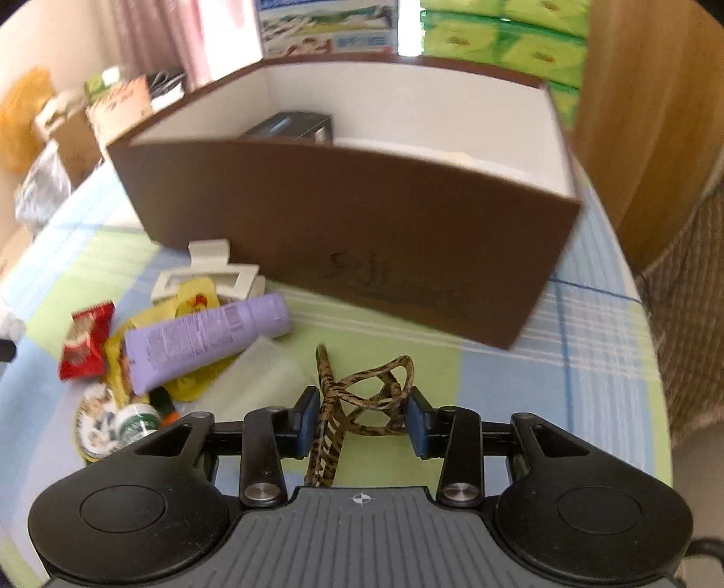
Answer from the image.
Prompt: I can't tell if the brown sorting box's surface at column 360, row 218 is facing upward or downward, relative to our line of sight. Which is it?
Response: Down

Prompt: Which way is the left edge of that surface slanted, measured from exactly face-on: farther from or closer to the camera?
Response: Farther

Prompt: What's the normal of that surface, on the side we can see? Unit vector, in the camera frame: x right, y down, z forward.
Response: (-0.39, 0.73, -0.57)

